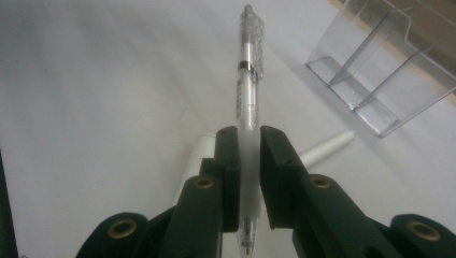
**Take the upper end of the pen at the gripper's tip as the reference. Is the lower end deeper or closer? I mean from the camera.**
Closer

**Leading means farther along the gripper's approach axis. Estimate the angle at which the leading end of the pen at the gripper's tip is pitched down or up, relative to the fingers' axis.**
Up by 48 degrees

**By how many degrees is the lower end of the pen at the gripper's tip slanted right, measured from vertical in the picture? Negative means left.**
0

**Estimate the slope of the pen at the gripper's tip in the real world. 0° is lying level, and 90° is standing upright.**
11 degrees

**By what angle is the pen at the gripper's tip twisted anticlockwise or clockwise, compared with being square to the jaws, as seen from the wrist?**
Clockwise by 3 degrees

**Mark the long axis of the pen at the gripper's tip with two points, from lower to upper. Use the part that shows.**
(249, 257) and (249, 4)

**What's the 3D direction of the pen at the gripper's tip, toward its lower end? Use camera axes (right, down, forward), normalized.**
(-0.04, 0.91, -0.41)

